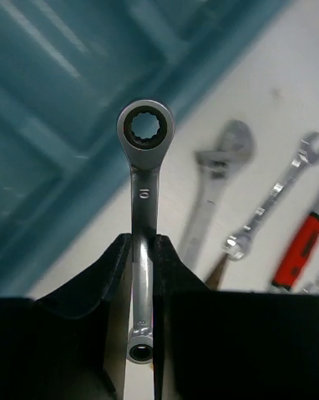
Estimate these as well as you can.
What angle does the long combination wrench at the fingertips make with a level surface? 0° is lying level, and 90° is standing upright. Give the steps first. Ends: upper (x=147, y=99); lower (x=141, y=363)
Axis, lower to upper (right, down, forward): [0.04, -0.91, -0.41]
Up: [0.38, 0.24, -0.90]
Result: 10°.
